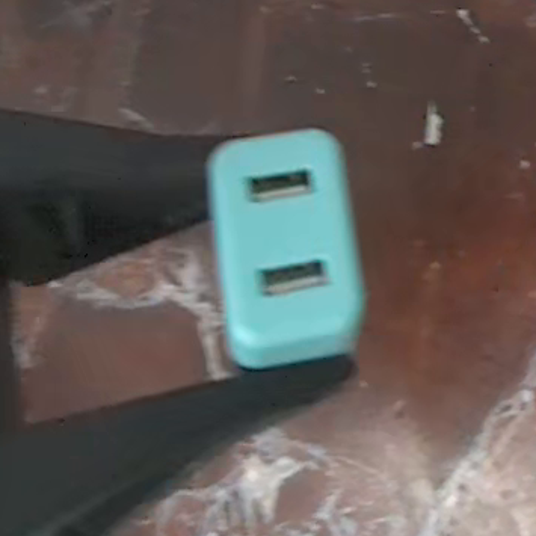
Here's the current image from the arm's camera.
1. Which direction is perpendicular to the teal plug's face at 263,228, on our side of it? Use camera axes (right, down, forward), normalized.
[-0.02, -0.25, -0.97]
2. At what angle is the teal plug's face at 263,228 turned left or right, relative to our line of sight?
1° left.
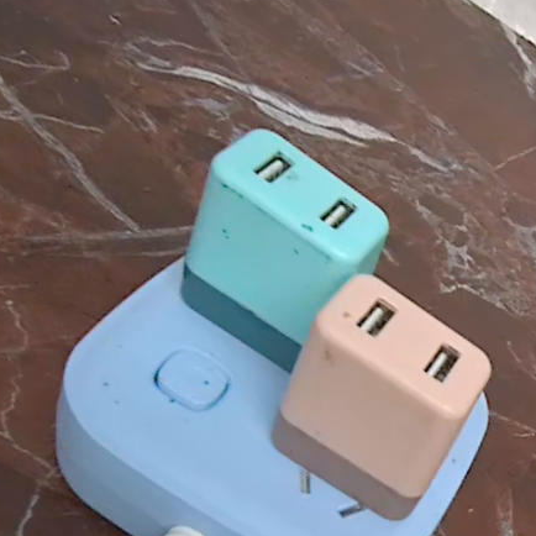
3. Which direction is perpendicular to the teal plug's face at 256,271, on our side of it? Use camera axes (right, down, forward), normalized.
[-0.56, 0.41, -0.72]
